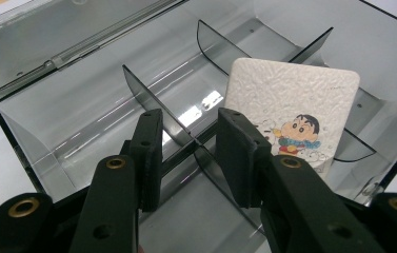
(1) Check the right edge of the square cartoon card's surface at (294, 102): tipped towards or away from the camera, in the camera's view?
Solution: away
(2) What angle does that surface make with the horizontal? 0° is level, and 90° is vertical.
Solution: 43°
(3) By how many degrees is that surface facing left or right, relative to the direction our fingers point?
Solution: left by 2°
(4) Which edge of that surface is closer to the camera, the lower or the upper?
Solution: upper
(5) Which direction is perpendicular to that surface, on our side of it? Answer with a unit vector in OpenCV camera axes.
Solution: (0.07, 0.26, -0.96)
